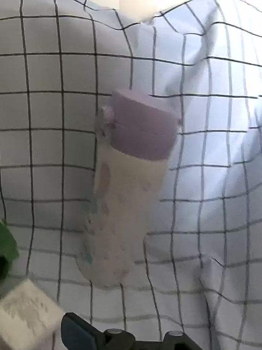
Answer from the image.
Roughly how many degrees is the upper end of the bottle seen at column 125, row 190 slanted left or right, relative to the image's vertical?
Right by 12 deg.
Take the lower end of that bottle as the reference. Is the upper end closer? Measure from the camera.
Yes.
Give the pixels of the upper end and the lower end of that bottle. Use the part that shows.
column 141, row 92 and column 99, row 287
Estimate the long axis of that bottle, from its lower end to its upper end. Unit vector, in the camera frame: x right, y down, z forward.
(0.21, -0.87, -0.46)
